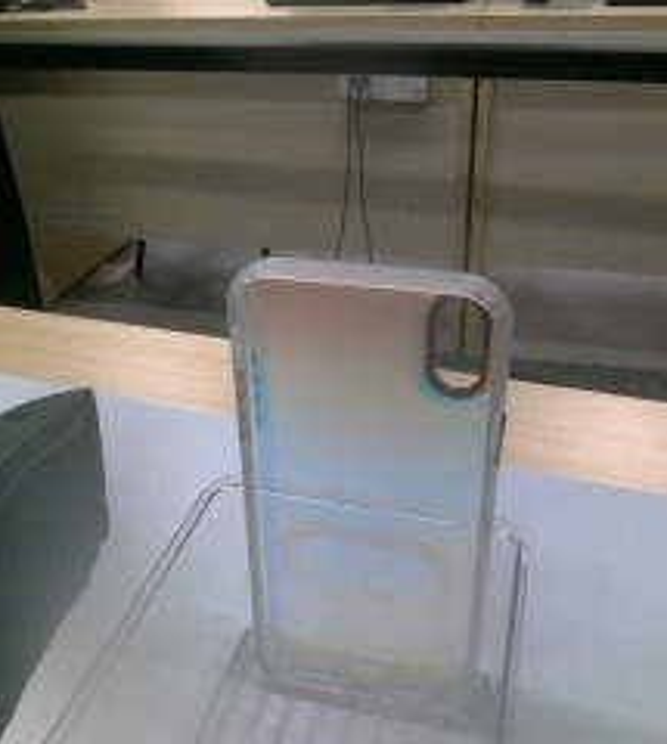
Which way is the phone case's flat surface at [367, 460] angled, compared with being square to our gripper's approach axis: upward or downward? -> Downward.
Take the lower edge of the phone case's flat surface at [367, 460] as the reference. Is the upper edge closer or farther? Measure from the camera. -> Closer.
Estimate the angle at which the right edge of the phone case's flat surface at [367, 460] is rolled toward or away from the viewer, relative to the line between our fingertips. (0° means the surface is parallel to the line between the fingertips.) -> 14 degrees toward the viewer.
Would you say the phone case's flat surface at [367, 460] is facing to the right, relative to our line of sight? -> No.
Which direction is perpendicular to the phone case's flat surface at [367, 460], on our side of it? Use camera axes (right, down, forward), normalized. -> [-0.26, 0.49, -0.83]
